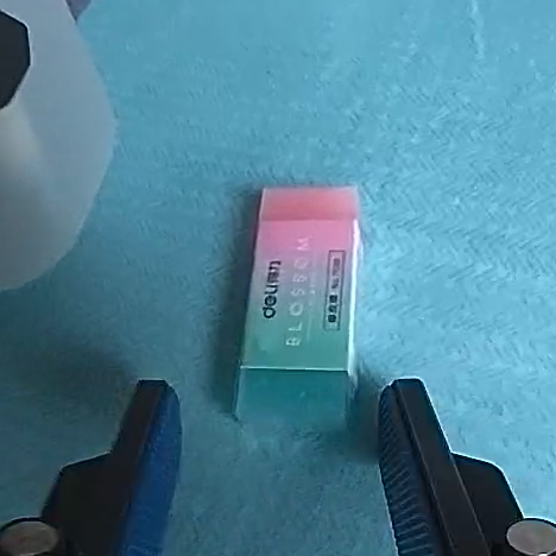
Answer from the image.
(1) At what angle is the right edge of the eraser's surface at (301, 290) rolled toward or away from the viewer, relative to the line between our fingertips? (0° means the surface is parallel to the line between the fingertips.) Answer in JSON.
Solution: {"direction": "toward", "degrees": 9}
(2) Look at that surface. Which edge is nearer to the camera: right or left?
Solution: right
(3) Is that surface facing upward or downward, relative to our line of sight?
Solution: up
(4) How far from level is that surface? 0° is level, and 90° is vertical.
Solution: 2°
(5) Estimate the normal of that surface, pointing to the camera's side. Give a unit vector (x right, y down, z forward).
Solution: (-0.16, -0.48, -0.86)
